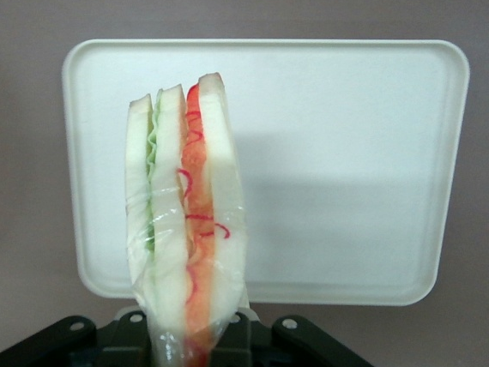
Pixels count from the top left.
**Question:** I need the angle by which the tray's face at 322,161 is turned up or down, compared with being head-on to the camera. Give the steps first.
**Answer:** Normal (right, down, forward): (0.04, 0.20, -0.98)
Result: 8 deg down

